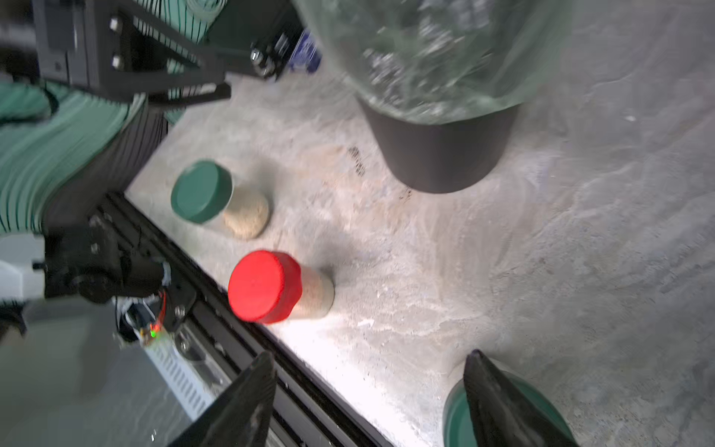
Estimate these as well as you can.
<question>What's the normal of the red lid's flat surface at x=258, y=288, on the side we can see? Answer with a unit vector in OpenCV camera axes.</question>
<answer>[-0.30, -0.31, -0.90]</answer>
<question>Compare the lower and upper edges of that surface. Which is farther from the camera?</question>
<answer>the upper edge</answer>
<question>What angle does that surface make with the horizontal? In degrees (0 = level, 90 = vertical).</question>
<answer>1 deg</answer>
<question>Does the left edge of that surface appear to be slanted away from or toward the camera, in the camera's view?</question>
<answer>away from the camera</answer>
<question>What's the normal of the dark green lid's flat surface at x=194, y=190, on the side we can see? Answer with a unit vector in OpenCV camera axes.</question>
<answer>[-0.27, -0.25, -0.93]</answer>
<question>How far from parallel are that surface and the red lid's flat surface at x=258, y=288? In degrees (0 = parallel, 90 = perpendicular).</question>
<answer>4 deg</answer>
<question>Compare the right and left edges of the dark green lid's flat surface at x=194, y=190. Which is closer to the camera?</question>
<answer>the right edge</answer>
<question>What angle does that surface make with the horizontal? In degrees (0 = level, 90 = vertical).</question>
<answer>5 deg</answer>
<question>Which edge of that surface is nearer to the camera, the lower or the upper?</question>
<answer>the lower edge</answer>
